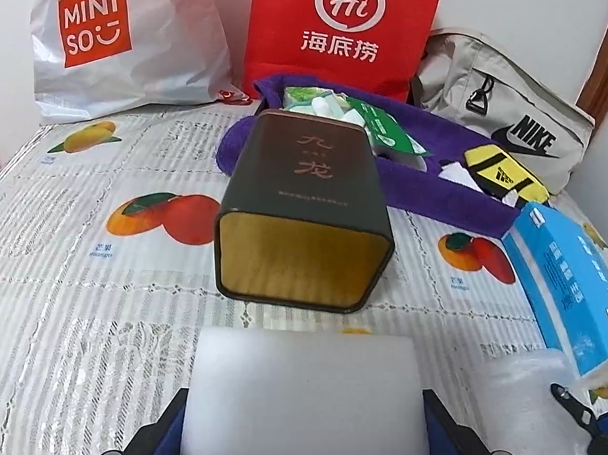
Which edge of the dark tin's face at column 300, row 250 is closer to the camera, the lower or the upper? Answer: the upper edge
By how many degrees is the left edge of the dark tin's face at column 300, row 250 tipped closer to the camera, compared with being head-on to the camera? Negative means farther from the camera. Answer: -4
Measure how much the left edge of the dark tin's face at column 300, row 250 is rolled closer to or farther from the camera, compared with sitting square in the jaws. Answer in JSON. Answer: {"direction": "farther", "degrees": 2}
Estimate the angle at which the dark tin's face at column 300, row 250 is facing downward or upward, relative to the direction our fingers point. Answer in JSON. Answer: {"direction": "down", "degrees": 40}
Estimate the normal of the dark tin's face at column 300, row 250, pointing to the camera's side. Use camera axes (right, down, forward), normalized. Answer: x=-0.04, y=0.65, z=-0.76
